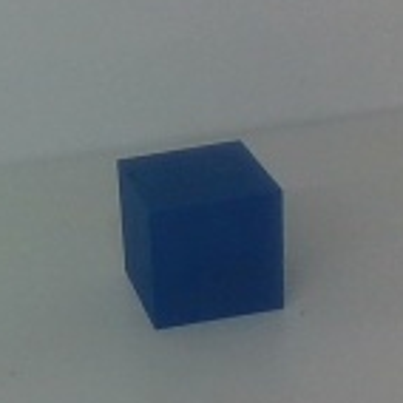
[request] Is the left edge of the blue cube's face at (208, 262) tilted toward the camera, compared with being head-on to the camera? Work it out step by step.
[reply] Normal (right, down, forward): x=0.23, y=0.47, z=-0.85
Result: yep
